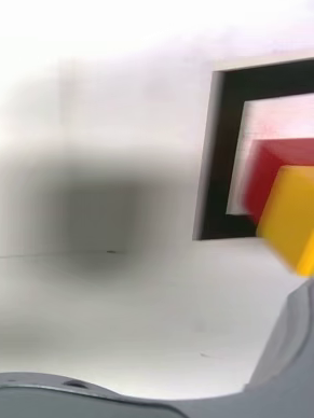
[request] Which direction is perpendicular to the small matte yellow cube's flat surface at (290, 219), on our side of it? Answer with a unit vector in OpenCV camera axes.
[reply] x=-0.97, y=0.00, z=-0.23
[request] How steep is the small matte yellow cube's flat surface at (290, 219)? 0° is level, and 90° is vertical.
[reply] 89 deg
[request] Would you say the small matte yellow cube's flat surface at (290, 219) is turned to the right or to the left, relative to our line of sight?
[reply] To the left
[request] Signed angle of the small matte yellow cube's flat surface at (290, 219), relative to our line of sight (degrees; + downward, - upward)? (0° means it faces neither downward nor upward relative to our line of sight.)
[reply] -1
